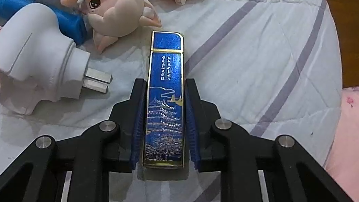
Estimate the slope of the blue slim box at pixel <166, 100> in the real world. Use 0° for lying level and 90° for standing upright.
0°
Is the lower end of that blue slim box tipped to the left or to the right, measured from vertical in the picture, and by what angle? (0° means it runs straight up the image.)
0°
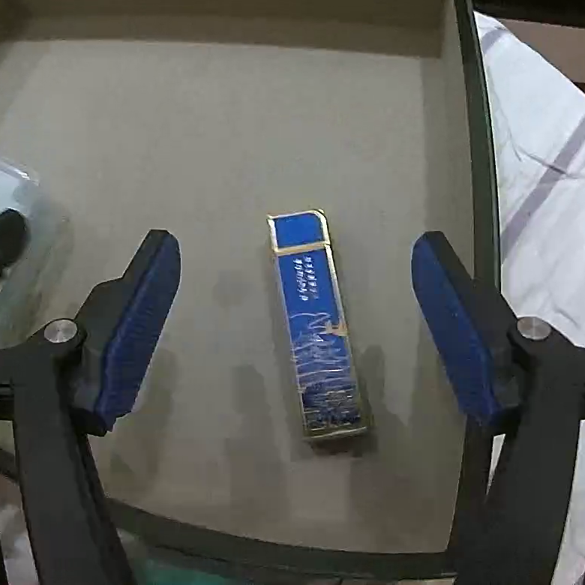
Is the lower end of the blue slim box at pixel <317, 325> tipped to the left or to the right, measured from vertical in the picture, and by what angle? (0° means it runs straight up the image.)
10° to the right
